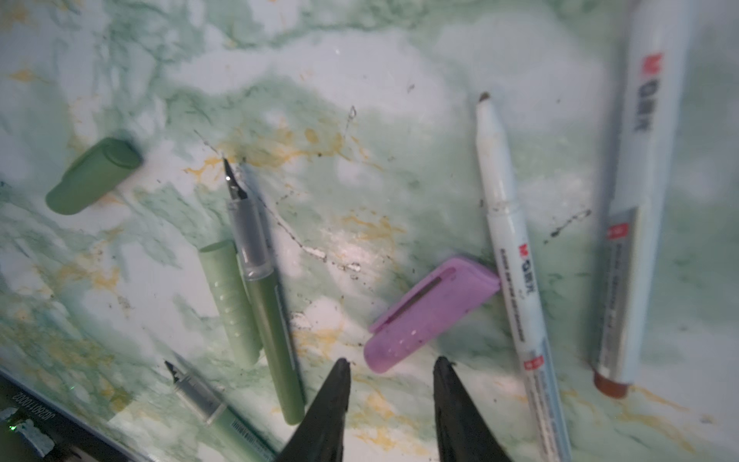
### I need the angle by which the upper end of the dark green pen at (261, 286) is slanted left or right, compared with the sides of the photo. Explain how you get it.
Ends: upper (229, 157); lower (297, 423)
Result: 14 degrees left

